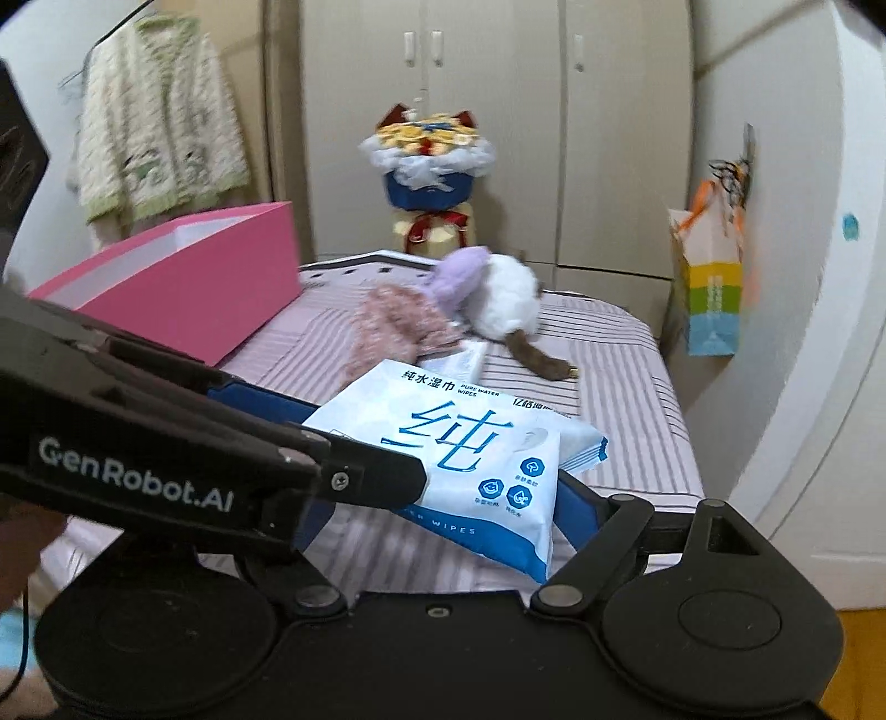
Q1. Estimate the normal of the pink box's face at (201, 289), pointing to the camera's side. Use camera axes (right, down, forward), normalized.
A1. [0.98, 0.11, -0.19]

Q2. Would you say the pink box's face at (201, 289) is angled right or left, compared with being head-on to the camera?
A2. Right.

